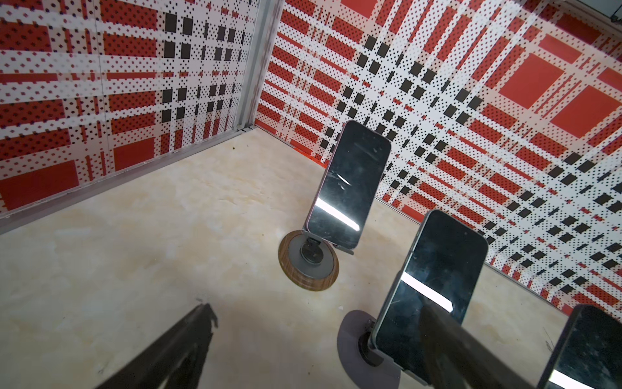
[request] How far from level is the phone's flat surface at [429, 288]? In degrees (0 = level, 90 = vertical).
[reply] 45°
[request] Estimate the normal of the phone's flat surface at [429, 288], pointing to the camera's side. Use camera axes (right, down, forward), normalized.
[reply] [0.03, -0.22, -0.98]
